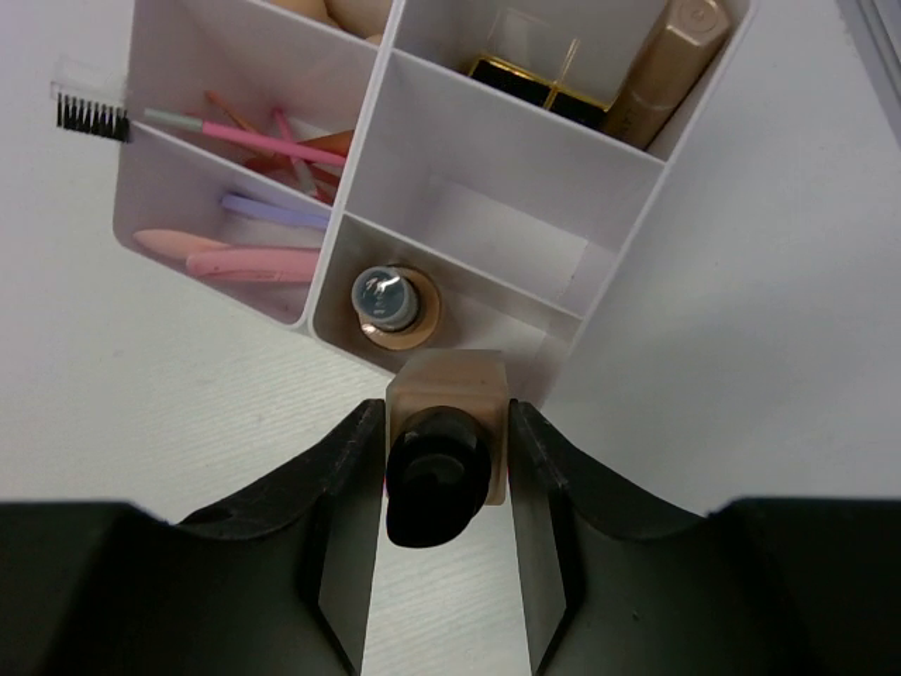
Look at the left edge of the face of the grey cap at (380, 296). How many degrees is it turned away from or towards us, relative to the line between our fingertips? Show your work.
Normal (right, down, forward): [-0.02, -0.03, -1.00]
Line between the fingertips: [1.00, -0.01, -0.01]
Result: away by 1 deg
